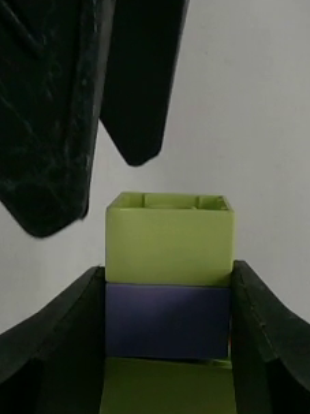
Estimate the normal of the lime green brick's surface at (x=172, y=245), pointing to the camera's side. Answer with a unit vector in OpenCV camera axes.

(-0.06, 0.15, -0.99)

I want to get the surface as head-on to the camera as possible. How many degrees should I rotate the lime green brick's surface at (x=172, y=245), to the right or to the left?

turn it to the right by 2 degrees

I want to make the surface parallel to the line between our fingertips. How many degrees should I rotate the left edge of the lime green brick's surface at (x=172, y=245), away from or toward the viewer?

0 degrees

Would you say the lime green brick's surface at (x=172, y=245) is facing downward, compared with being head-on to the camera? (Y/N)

Y

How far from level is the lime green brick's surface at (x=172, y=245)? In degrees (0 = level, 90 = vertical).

30 degrees

